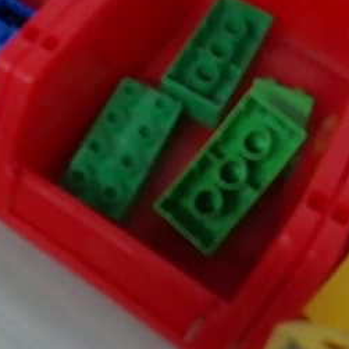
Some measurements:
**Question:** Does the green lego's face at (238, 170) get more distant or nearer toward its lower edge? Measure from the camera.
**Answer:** nearer

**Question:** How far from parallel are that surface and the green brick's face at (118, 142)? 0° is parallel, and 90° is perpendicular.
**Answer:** 17 degrees

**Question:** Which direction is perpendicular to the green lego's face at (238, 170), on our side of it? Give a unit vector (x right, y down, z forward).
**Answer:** (-0.17, -0.24, -0.96)

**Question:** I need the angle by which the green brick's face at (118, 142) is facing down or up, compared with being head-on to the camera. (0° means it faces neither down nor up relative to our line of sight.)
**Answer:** 24 degrees up

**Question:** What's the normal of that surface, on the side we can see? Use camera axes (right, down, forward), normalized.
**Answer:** (0.11, -0.36, -0.93)

